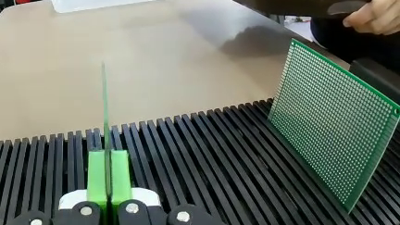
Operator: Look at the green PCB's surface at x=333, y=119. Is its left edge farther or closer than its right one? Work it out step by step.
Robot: Normal (right, down, forward): (-0.91, -0.03, -0.42)
Result: farther
